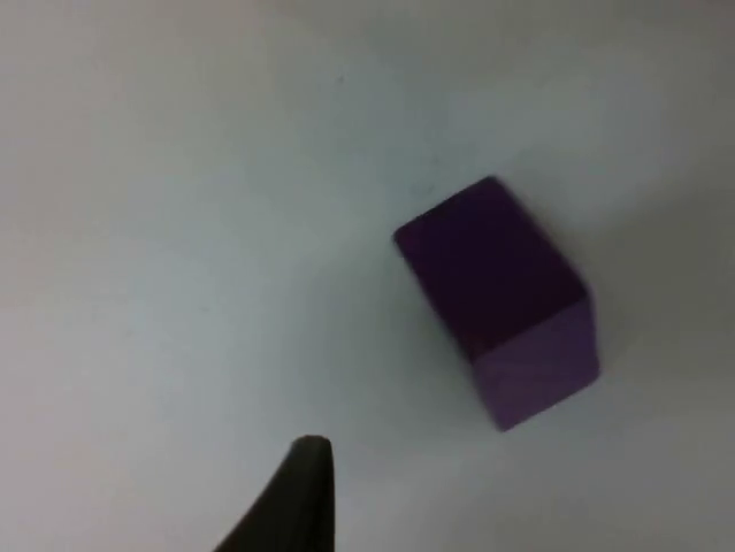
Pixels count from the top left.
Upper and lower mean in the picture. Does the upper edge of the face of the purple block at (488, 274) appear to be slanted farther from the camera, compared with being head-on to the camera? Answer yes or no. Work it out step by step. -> Normal (right, down, forward): x=-0.28, y=-0.57, z=-0.77
Result: yes
